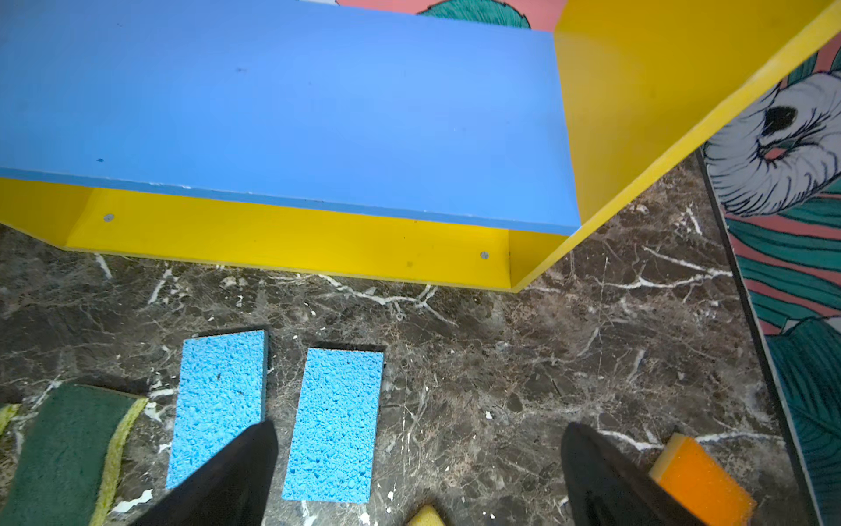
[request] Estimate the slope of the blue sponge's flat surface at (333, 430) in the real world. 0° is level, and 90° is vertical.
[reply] 1 degree
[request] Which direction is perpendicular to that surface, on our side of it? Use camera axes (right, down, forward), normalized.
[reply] (0.06, -0.38, -0.92)
